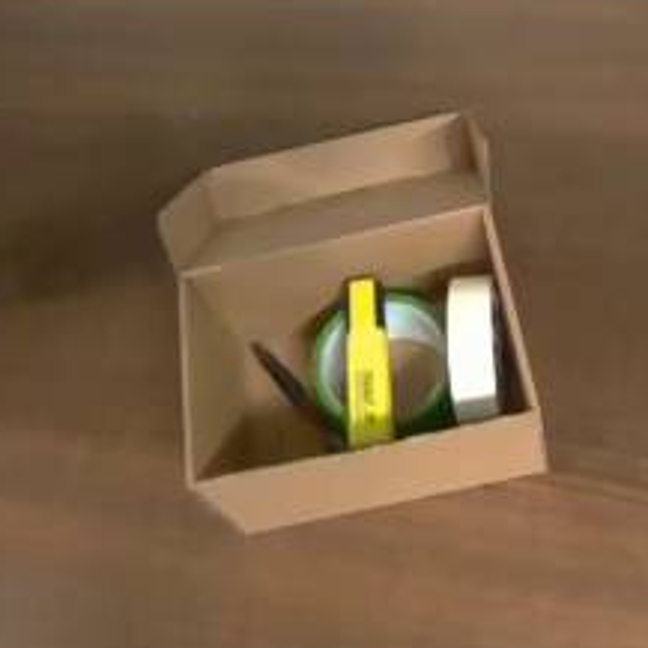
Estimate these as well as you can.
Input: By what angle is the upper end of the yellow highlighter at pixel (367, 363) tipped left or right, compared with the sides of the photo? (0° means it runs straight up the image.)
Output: 2 degrees left
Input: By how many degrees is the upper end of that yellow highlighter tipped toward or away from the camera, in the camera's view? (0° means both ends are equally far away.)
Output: 17 degrees away
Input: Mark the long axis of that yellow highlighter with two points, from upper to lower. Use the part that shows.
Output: (364, 278) and (370, 448)
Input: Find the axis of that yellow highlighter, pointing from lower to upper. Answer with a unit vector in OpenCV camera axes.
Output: (-0.02, -0.95, 0.32)
